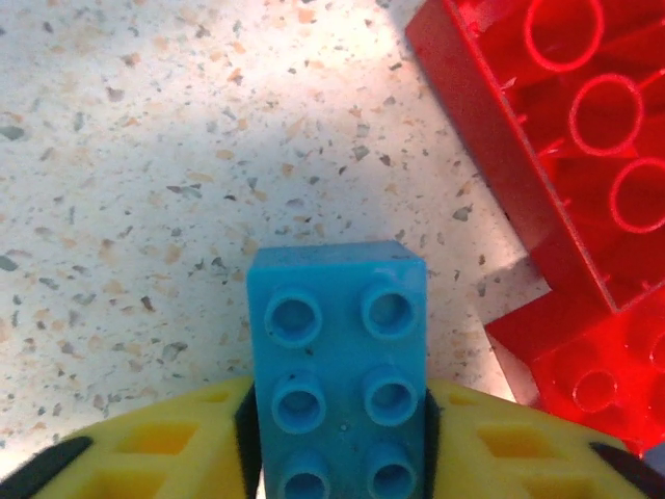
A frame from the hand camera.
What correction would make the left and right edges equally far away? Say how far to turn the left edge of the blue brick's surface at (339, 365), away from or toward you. Turn it 6 degrees away from me.
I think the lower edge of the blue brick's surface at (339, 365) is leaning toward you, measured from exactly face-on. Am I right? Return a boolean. False
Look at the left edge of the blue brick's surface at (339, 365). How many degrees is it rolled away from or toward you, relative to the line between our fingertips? 5 degrees toward.
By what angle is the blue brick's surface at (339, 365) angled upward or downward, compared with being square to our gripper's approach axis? 14 degrees up.
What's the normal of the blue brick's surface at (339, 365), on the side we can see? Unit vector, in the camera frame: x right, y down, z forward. x=0.07, y=0.23, z=-0.97
